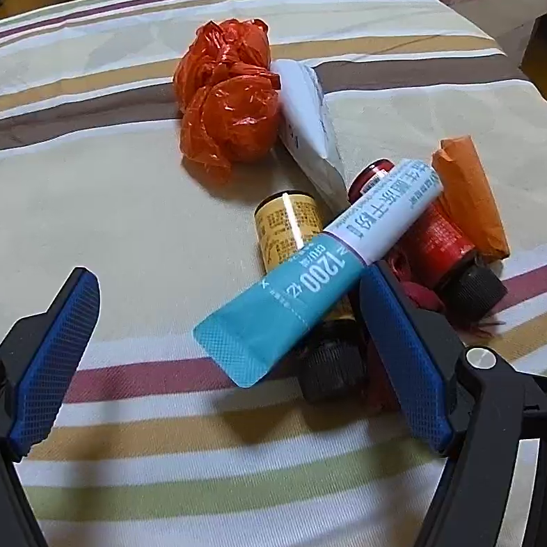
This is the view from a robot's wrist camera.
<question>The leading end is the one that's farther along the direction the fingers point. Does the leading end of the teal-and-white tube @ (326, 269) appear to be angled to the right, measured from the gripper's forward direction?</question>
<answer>yes</answer>
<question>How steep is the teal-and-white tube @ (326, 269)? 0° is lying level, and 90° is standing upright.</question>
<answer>5°</answer>
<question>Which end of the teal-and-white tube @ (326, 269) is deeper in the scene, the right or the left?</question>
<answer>right</answer>
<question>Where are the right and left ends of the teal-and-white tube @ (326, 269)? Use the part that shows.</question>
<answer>(429, 164) and (215, 365)</answer>
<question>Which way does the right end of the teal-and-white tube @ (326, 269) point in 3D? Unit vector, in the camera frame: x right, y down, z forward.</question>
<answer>[0.73, -0.63, 0.28]</answer>
